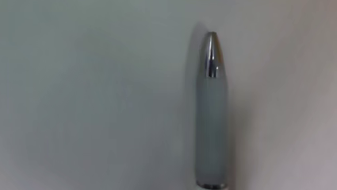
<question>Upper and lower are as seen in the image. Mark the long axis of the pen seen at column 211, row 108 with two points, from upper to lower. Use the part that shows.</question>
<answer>column 211, row 32 and column 211, row 189</answer>
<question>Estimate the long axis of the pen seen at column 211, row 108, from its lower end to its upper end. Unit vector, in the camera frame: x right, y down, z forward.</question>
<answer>(0.02, -0.99, -0.11)</answer>
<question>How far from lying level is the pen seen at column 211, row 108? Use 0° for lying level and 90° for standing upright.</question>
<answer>4°</answer>
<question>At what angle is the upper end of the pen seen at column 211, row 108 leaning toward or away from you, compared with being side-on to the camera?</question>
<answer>toward by 8°</answer>
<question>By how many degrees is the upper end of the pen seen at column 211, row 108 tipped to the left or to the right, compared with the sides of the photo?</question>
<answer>0°</answer>
